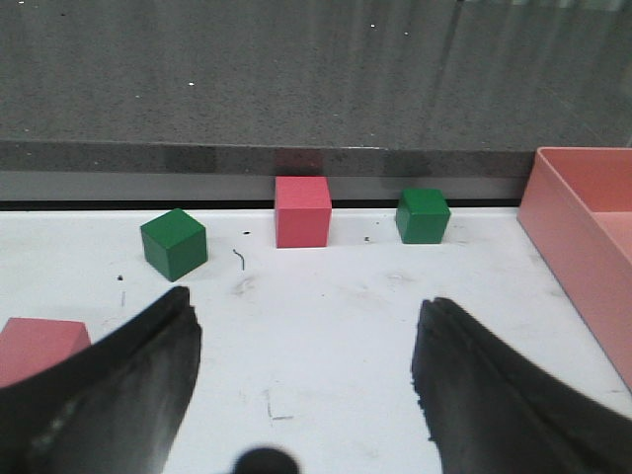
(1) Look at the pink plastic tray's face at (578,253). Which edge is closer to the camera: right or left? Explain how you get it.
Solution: Normal (right, down, forward): (-0.99, 0.05, -0.11)
Result: the right edge
